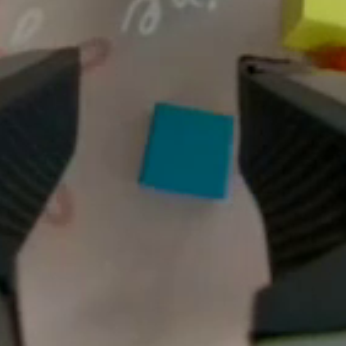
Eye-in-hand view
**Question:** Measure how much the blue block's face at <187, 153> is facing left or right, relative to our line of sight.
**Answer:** 5 degrees right

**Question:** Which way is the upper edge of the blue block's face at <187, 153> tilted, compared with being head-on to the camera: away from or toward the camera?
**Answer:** away

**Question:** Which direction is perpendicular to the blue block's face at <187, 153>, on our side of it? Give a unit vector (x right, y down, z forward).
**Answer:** (0.05, -0.13, -0.99)

